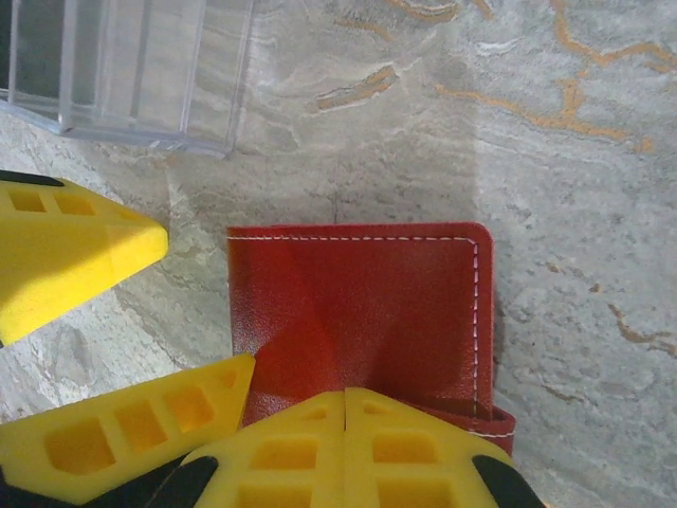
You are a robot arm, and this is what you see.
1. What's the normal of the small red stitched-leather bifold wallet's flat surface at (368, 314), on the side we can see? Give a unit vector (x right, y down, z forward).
(-0.50, 0.10, -0.86)
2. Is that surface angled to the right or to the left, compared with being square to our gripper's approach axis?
To the left
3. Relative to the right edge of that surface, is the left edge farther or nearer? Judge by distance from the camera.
Farther
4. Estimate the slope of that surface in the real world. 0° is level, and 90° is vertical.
1 deg
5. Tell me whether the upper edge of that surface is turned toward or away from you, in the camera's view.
Toward me
